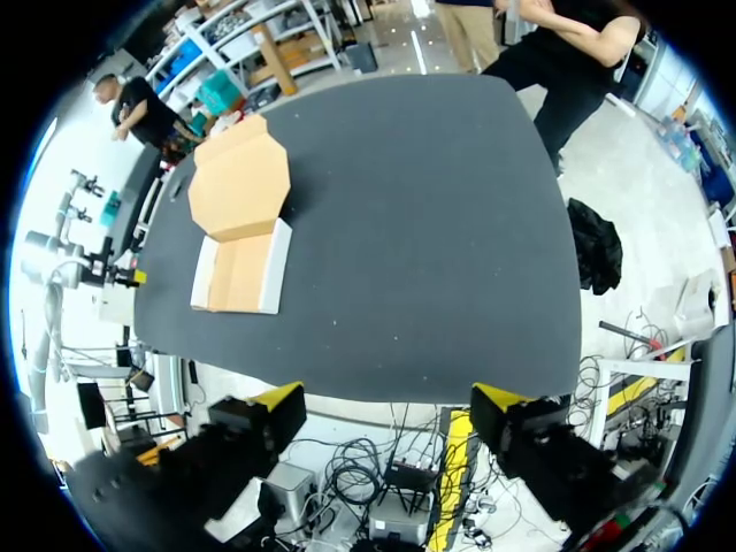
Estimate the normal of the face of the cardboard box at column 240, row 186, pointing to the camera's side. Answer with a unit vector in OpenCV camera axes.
[-0.25, 0.39, -0.89]
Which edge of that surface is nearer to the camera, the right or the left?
The right edge
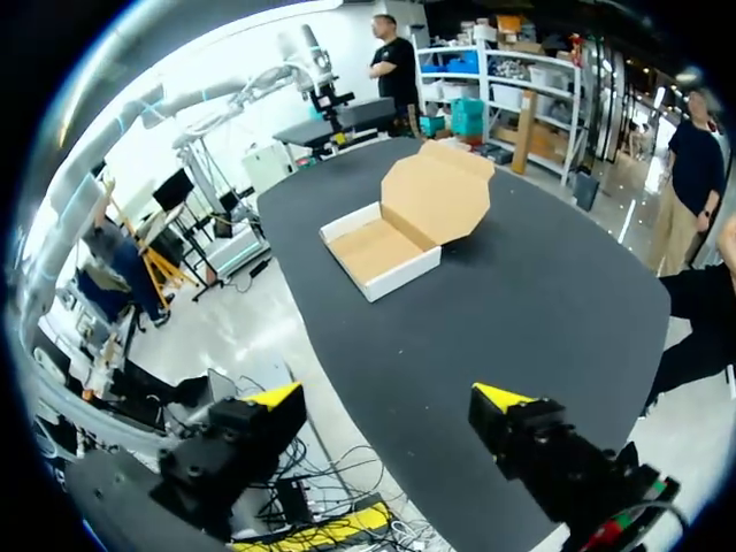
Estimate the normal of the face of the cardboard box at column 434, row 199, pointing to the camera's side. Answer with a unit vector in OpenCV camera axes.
[-0.69, -0.22, -0.69]
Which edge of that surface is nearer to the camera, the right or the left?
The right edge
